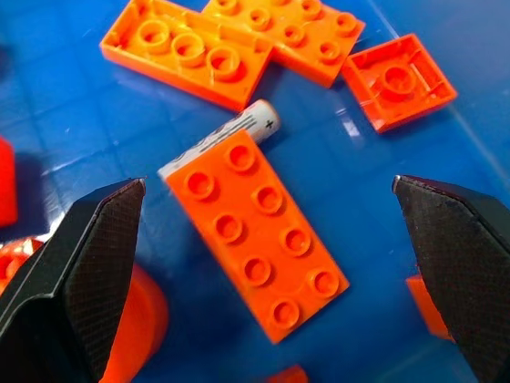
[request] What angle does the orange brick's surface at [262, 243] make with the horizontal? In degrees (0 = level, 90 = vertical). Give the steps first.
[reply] Normal (right, down, forward): x=0.22, y=-0.14, z=-0.97
Up: x=0.14, y=-0.28, z=-0.95
Result: 9°.
